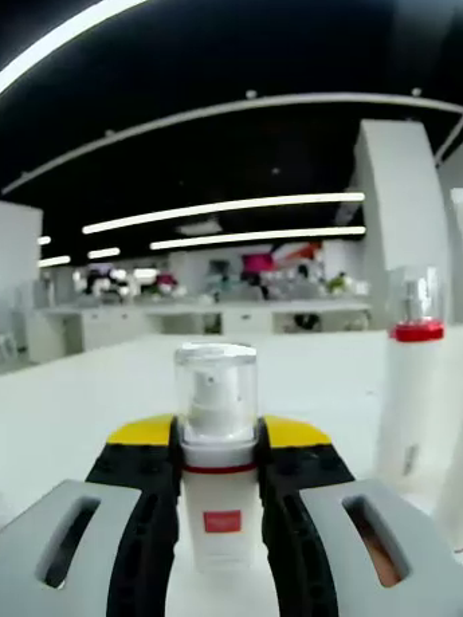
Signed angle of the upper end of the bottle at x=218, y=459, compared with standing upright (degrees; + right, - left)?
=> 1
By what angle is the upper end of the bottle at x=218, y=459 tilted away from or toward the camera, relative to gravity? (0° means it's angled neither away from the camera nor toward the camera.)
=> Away by 1°.
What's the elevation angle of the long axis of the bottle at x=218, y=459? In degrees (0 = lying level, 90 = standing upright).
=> 89°.
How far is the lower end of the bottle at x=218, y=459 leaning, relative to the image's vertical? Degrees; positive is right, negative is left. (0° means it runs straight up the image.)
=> 2
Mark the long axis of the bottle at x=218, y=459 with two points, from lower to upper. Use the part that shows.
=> x=224, y=572 and x=214, y=343
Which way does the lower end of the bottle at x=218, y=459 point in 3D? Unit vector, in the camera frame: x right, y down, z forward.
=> (0.03, 1.00, 0.04)
